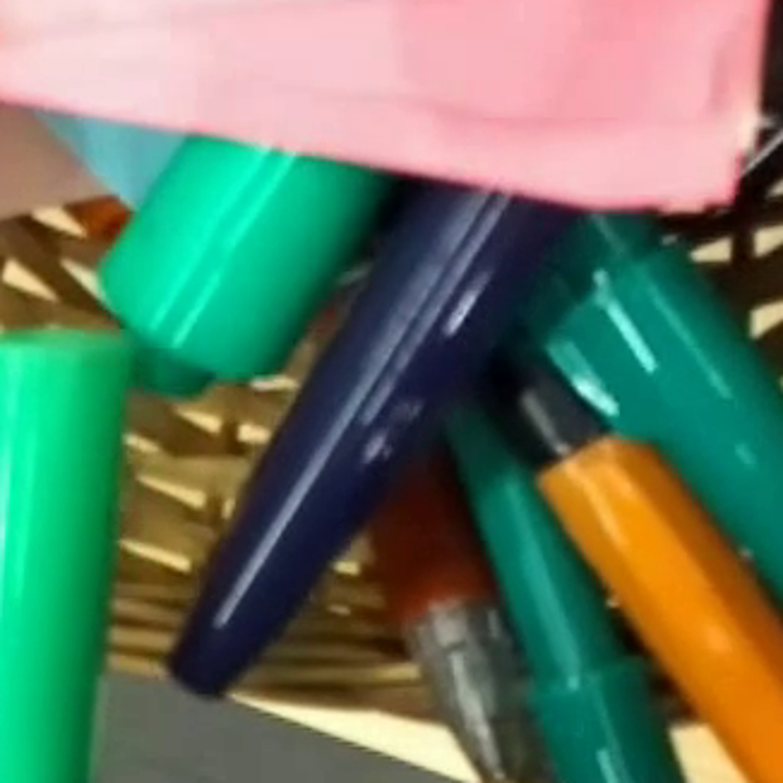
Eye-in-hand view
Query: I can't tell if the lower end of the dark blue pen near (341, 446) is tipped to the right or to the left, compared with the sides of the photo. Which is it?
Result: Left.
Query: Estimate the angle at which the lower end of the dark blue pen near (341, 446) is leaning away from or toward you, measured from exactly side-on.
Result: 29° away.
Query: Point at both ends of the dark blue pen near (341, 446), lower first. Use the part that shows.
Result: (187, 686) and (511, 180)
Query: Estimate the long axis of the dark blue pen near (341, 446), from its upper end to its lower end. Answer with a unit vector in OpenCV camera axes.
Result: (-0.46, 0.77, 0.44)
